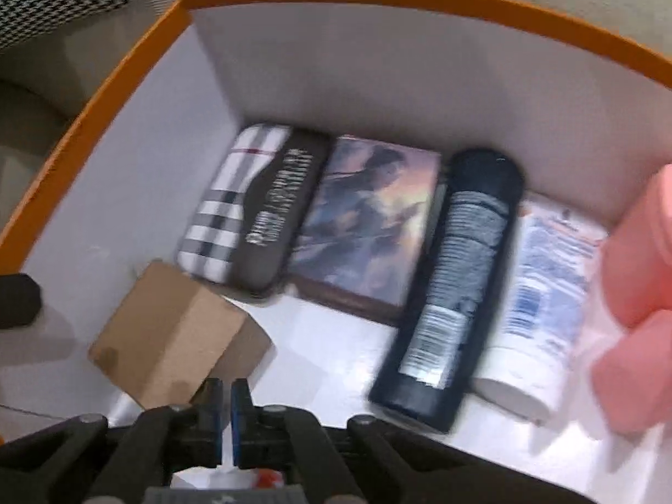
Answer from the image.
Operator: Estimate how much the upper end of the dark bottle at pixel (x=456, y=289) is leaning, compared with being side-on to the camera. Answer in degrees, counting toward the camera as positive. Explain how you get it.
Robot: Ends: upper (x=486, y=147); lower (x=409, y=426)
Axis, lower to upper (right, down, forward): [0.35, -0.86, 0.36]
Result: -25
